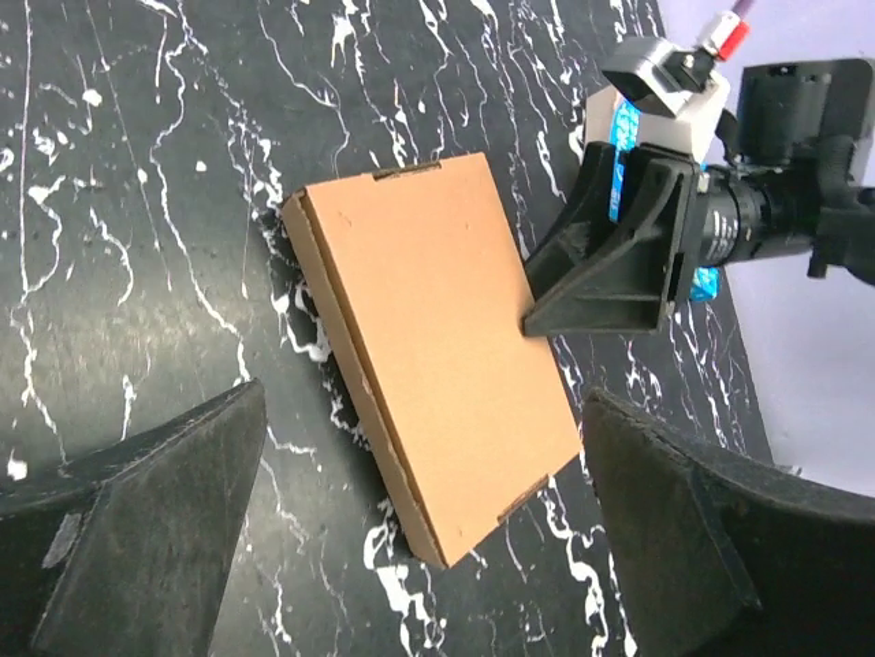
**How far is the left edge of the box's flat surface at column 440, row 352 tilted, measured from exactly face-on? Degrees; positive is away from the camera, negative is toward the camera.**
-41

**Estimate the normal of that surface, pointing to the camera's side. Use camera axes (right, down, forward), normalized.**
x=0.65, y=-0.13, z=-0.75

